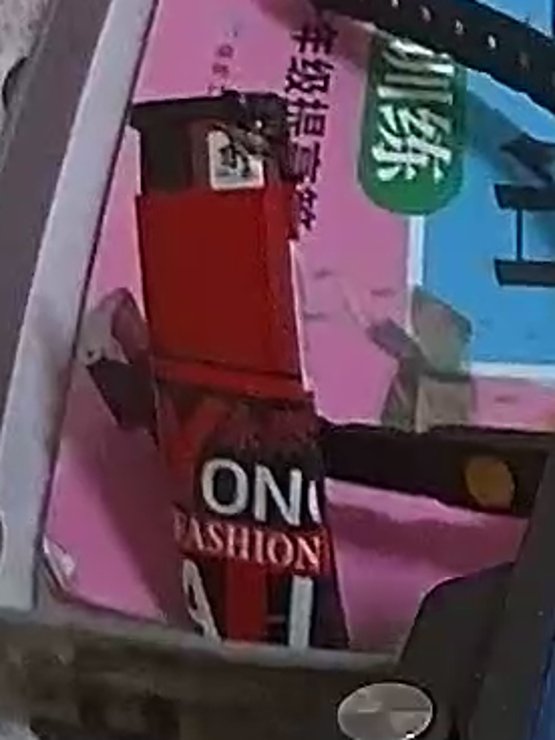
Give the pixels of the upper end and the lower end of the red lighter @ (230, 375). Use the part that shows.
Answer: (212, 94) and (266, 655)
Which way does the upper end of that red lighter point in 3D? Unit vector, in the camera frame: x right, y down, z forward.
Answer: (-0.08, -0.99, -0.13)
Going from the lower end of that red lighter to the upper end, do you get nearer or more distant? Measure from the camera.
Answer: nearer
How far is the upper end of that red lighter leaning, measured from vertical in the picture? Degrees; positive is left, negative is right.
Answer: 6
